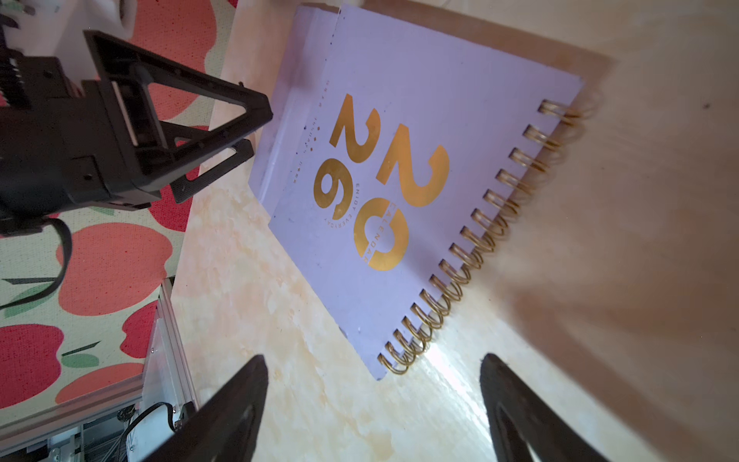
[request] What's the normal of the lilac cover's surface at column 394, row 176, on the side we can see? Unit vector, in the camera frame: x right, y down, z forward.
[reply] x=-0.62, y=0.01, z=-0.78
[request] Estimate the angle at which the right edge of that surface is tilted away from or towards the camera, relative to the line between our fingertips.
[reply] Towards by 38 degrees
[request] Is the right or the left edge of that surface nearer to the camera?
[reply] Right
